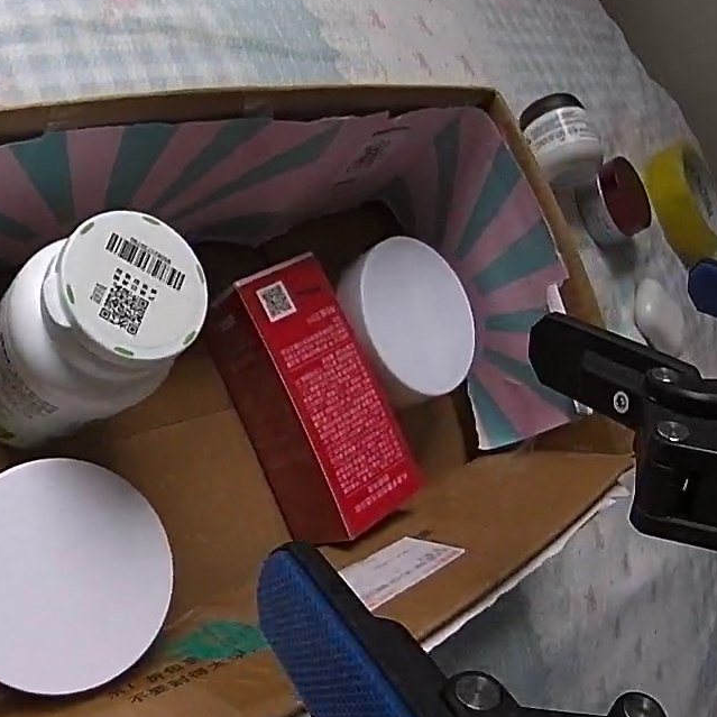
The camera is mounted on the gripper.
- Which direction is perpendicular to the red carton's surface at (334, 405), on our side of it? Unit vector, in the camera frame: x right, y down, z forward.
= (0.57, -0.27, -0.77)
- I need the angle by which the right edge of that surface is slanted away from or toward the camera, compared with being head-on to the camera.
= 34° away
